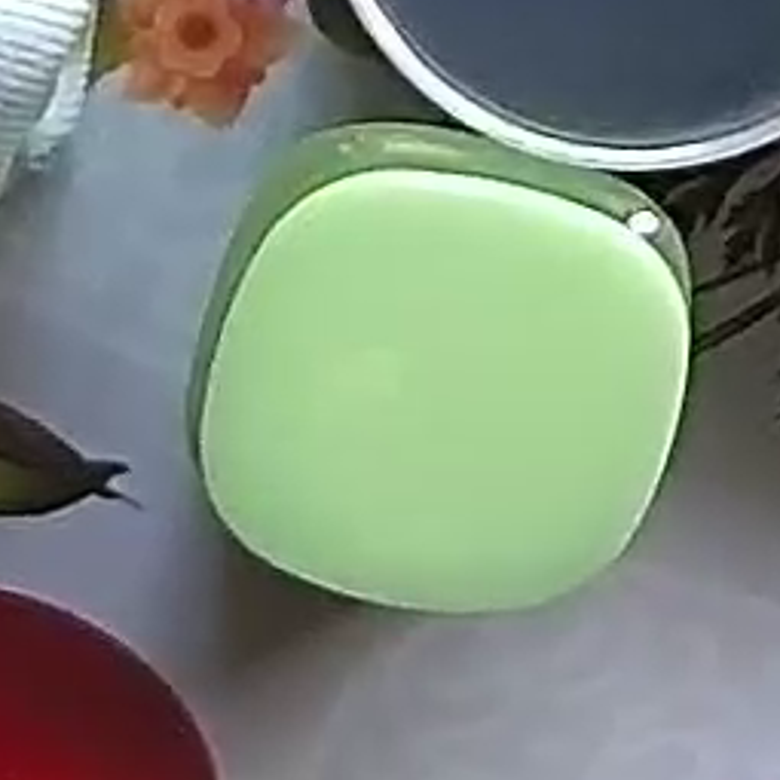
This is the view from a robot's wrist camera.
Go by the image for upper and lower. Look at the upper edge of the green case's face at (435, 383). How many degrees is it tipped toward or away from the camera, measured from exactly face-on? 9° toward.
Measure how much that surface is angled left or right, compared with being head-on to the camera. 1° right.
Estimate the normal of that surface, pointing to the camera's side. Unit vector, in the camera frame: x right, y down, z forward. x=-0.01, y=0.17, z=-0.99
